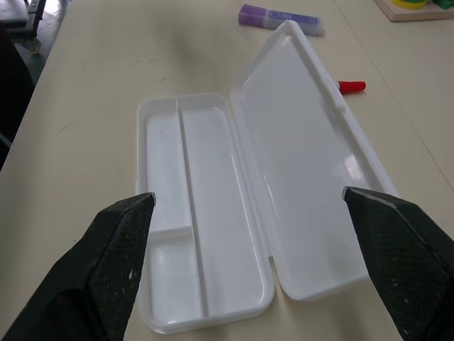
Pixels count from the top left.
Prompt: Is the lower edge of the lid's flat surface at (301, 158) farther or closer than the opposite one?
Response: closer

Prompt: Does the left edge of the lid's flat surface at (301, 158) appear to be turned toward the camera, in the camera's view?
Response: nope

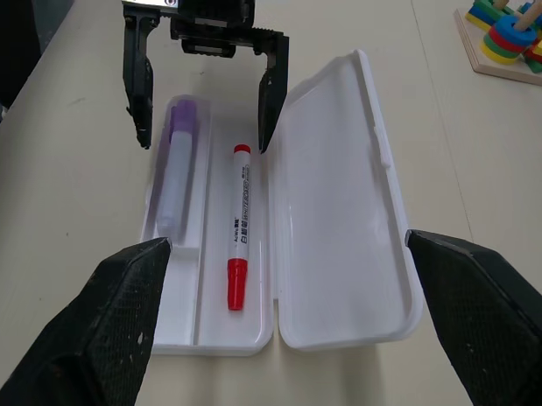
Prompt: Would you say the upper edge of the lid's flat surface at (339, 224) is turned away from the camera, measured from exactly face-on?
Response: yep

